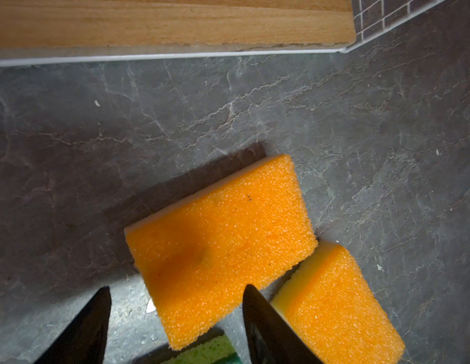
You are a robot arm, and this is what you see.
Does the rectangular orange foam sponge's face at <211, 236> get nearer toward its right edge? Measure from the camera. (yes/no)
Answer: no
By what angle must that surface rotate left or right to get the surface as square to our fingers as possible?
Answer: turn it 18 deg left
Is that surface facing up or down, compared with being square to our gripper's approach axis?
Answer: up
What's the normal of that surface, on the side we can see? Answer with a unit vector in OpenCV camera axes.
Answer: [0.55, 0.02, -0.84]
